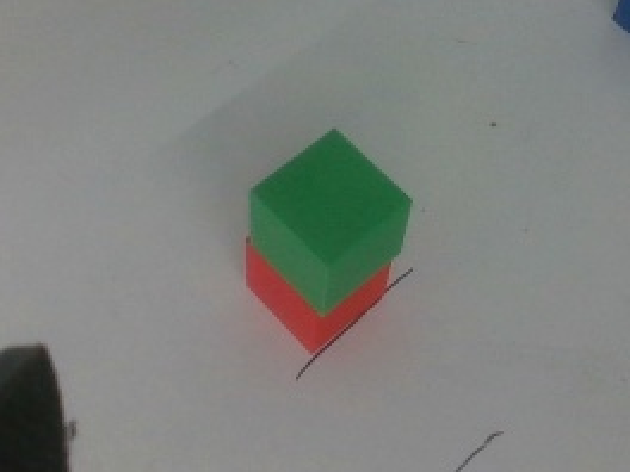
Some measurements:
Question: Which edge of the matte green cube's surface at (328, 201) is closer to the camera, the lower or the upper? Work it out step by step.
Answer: Normal (right, down, forward): [0.02, -0.35, -0.94]
Result: The lower edge

